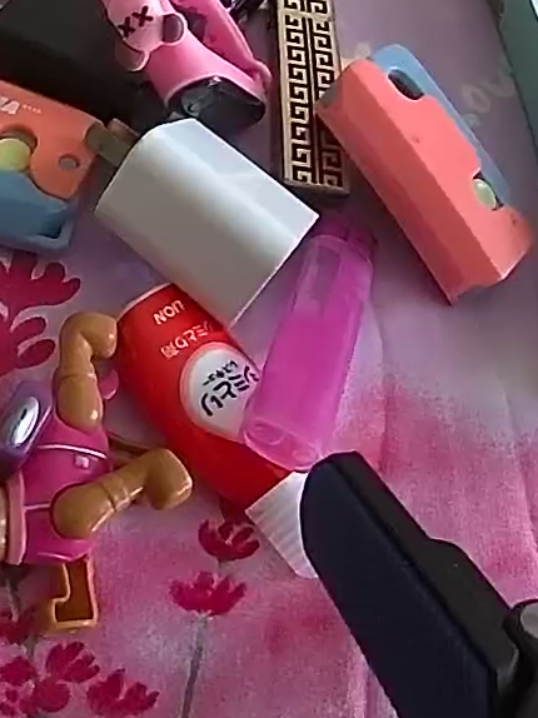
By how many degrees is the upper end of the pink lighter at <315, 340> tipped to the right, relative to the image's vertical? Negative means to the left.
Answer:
16
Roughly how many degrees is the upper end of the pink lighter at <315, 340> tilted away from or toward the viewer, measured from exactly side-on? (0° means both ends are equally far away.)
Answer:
Away by 45 degrees
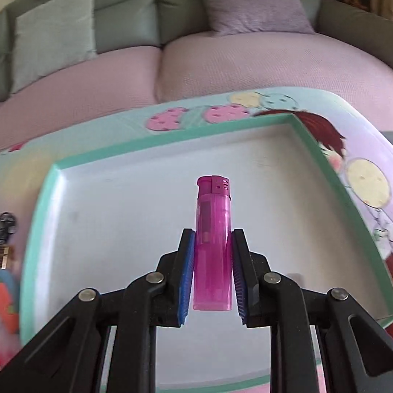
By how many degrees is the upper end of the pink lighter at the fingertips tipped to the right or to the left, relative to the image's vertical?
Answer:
Right by 1 degree
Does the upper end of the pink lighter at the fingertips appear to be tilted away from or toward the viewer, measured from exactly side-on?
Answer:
Away
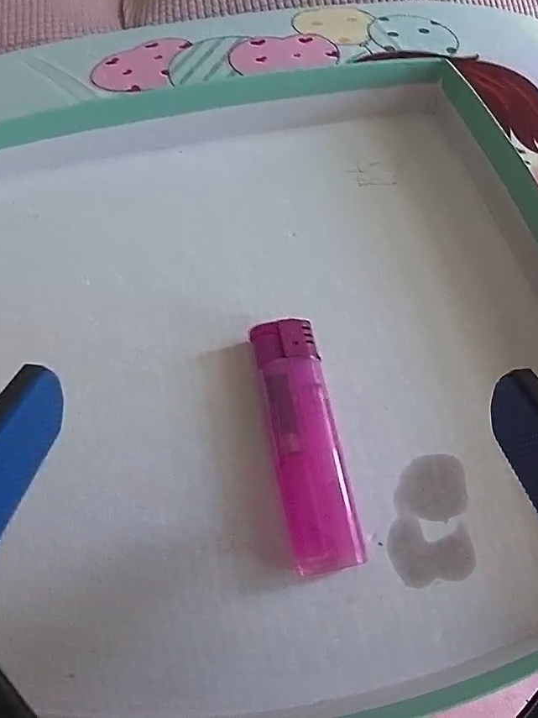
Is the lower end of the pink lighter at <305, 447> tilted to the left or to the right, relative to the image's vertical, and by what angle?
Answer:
Right by 10 degrees
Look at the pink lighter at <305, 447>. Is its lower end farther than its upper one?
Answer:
No
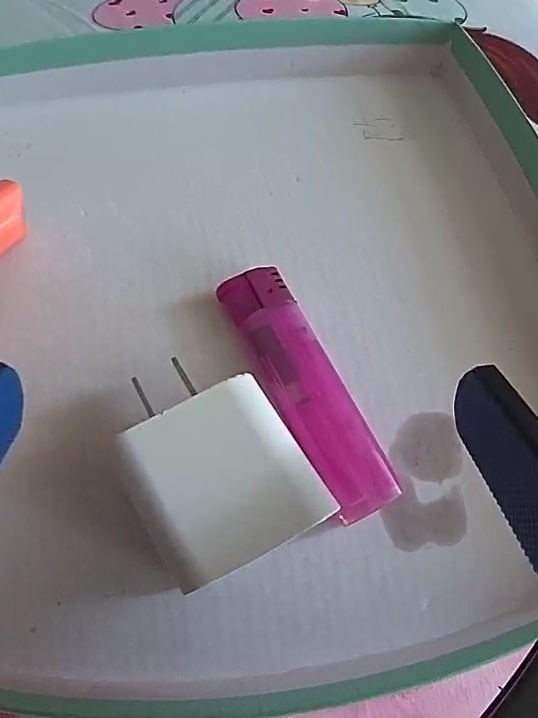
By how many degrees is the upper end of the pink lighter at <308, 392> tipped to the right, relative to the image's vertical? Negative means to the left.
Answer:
-30
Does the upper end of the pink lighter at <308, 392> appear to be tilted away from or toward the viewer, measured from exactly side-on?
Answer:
Away
